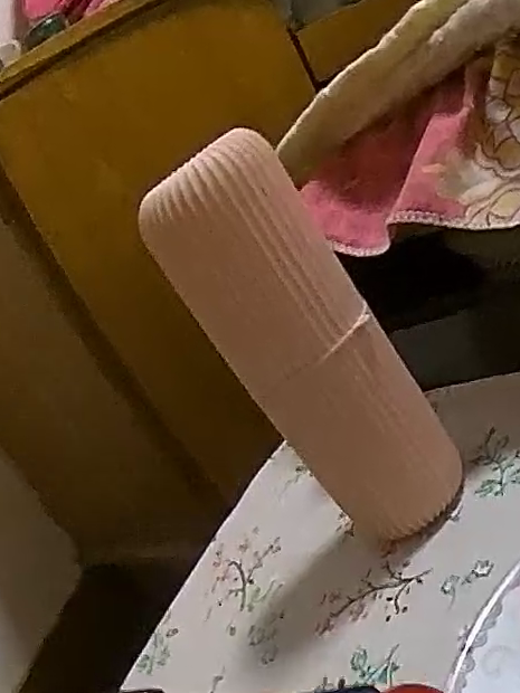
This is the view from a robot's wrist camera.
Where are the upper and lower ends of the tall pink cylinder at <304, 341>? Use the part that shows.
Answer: <192, 157> and <429, 522>
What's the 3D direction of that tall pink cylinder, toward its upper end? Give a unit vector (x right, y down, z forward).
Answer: [-0.58, -0.77, -0.26]
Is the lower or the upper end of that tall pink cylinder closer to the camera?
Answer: The upper end
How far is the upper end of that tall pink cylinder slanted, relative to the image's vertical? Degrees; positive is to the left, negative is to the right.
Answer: 33
